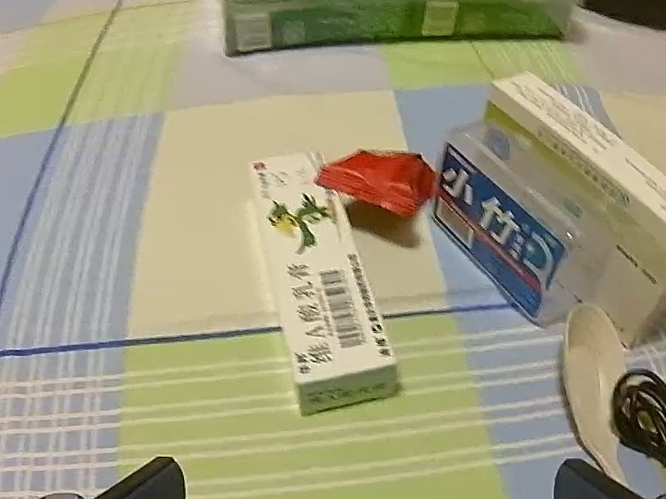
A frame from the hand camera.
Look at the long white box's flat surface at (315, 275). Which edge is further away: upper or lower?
upper
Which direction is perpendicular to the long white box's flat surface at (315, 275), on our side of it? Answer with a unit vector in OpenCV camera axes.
[0.01, -0.65, -0.76]
